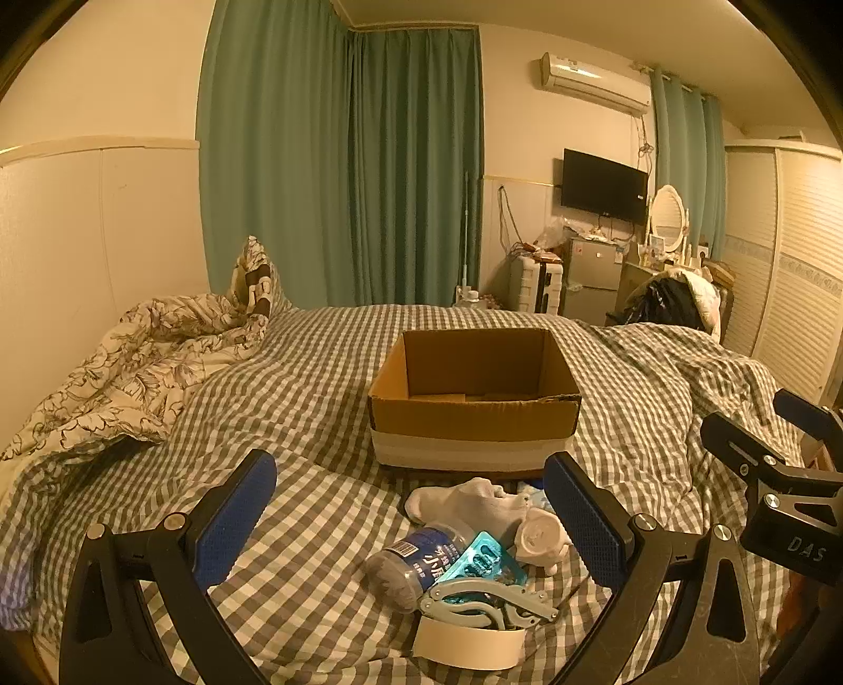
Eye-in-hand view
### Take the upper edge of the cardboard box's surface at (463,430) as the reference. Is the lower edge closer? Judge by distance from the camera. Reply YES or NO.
NO

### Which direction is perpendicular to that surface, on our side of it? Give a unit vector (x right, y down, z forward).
x=-0.13, y=0.36, z=-0.92

